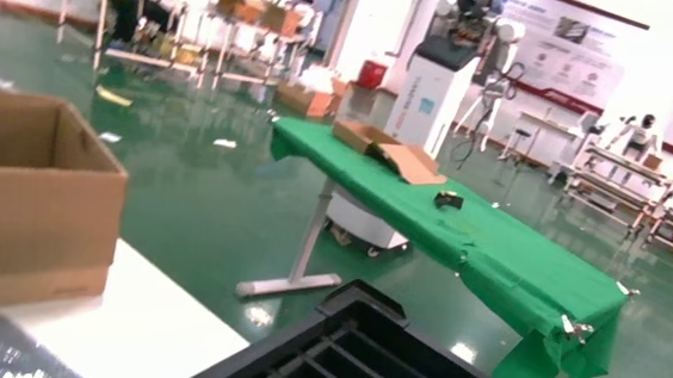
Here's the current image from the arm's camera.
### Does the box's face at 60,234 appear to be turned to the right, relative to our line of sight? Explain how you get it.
Normal (right, down, forward): (0.58, 0.49, -0.65)
Result: Yes.

